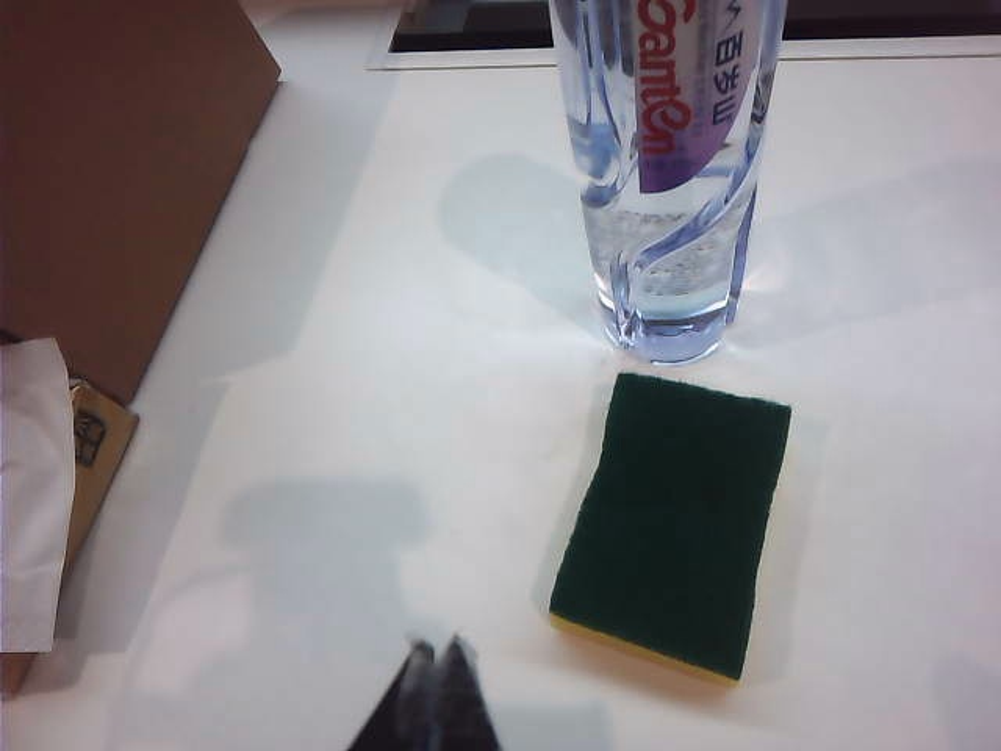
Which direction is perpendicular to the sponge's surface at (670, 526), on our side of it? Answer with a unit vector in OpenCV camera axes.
x=-0.19, y=-0.41, z=-0.89

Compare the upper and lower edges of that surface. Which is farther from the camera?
The upper edge

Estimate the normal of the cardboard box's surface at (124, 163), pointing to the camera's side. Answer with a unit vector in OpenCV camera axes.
x=0.95, y=0.12, z=-0.29

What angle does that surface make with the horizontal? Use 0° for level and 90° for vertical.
90°

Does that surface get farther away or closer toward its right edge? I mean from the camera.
Farther away

